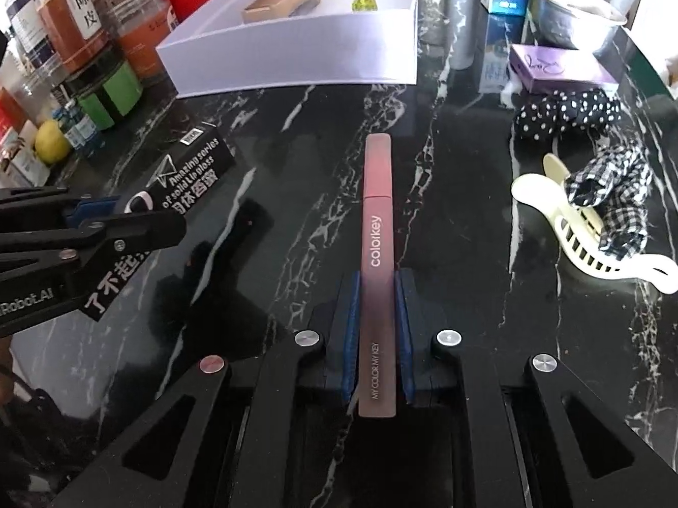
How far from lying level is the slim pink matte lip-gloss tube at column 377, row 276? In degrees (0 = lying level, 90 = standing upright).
3 deg

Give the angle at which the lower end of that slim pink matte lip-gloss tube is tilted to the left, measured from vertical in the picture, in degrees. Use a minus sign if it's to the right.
0

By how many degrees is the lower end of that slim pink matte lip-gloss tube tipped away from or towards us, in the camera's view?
towards us by 20 deg

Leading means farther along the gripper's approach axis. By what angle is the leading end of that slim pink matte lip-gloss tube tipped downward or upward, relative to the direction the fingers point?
upward by 44 deg

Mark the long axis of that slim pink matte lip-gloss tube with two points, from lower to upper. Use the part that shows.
column 378, row 417 and column 376, row 133

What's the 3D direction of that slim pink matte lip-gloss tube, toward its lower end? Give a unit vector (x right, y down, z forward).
x=-0.05, y=0.94, z=-0.34

